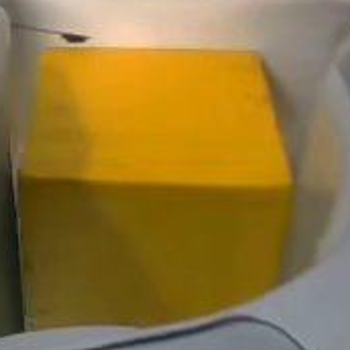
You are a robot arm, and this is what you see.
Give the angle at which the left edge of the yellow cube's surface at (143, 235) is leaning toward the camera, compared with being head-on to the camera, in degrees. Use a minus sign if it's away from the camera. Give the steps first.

Normal (right, down, forward): (0.06, 0.55, -0.83)
Result: 2

